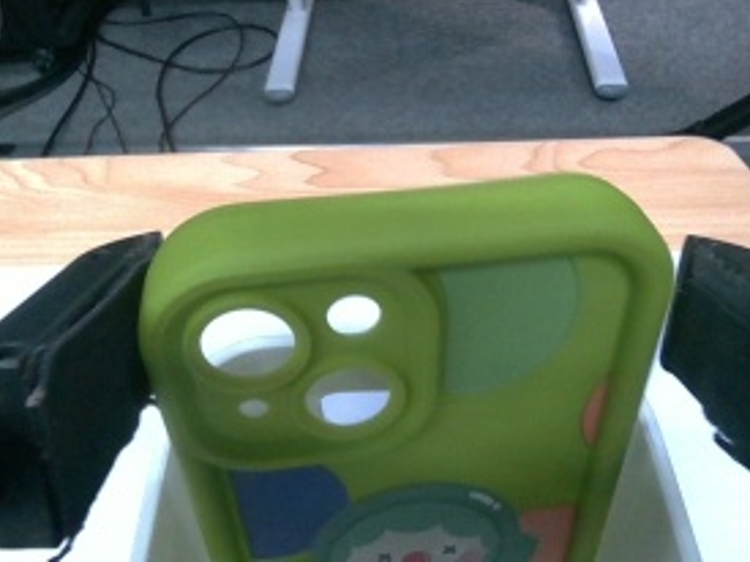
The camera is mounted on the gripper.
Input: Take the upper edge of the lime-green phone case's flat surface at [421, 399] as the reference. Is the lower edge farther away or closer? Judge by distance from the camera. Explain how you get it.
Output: Normal (right, down, forward): [0.11, 0.52, -0.84]
Result: farther away
